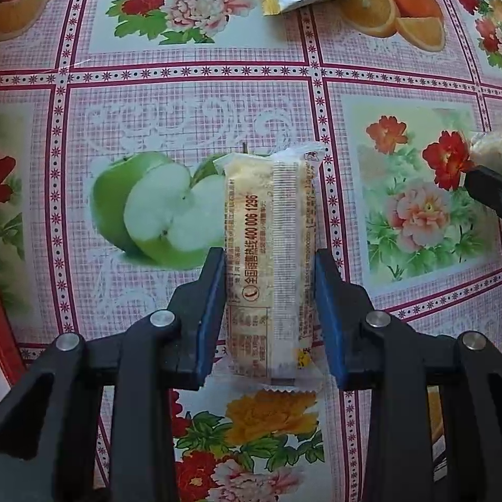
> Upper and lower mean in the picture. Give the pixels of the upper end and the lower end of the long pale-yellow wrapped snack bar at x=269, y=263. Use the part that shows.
x=271, y=141 and x=267, y=384
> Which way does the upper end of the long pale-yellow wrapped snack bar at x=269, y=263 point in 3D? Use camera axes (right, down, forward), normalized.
x=0.02, y=-1.00, z=-0.09
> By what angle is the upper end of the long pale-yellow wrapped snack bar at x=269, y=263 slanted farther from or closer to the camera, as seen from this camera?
closer by 9 degrees
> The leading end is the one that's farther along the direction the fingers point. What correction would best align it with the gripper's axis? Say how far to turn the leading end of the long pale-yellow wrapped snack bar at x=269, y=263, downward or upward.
turn it down by 66 degrees
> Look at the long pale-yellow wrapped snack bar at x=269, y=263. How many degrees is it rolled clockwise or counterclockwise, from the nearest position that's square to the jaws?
CW by 1 degree
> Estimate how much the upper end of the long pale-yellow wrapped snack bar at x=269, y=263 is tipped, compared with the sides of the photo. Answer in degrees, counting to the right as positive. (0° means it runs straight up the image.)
1
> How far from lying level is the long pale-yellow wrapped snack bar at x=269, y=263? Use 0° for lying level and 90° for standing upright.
2 degrees
